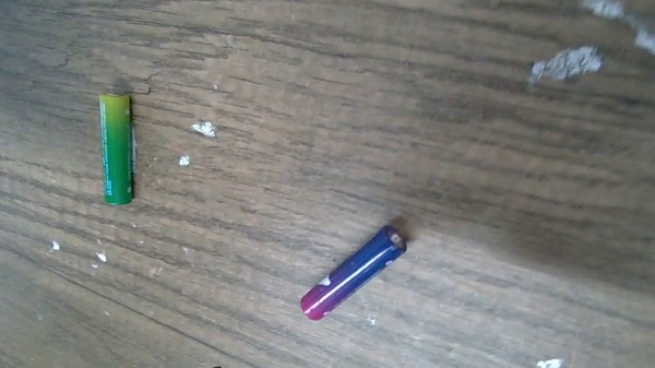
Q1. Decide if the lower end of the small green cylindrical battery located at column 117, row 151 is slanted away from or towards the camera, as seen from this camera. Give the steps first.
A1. Ends: lower column 119, row 204; upper column 114, row 95
Axis, upper to lower (right, down, forward): [-0.13, 0.96, 0.24]
Result: away

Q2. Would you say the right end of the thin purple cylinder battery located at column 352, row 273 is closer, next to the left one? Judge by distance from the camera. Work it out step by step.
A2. Ends: right column 399, row 234; left column 304, row 313
Axis, left to right (right, down, forward): [0.64, -0.65, -0.39]
Result: yes

